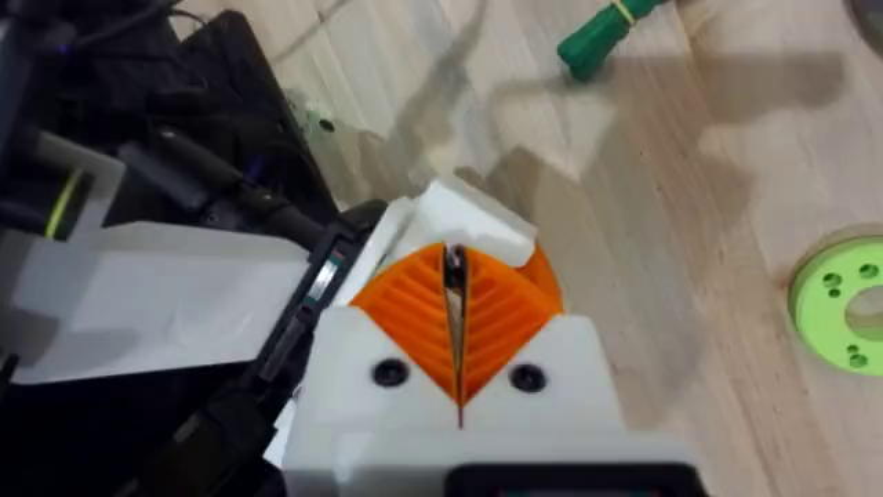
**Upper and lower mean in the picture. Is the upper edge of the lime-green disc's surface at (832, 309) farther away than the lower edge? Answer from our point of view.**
no

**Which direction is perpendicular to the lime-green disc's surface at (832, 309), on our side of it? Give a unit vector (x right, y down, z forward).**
x=-0.34, y=0.27, z=-0.90

